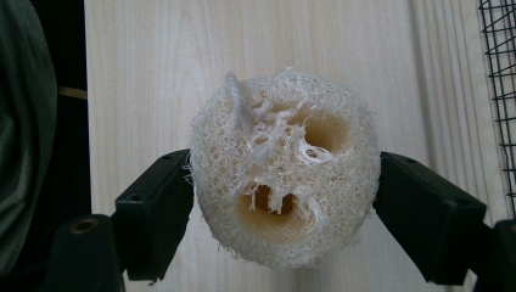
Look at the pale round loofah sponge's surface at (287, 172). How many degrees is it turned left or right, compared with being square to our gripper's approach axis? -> 3° right
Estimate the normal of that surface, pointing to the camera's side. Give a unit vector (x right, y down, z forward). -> [0.07, 0.06, -1.00]
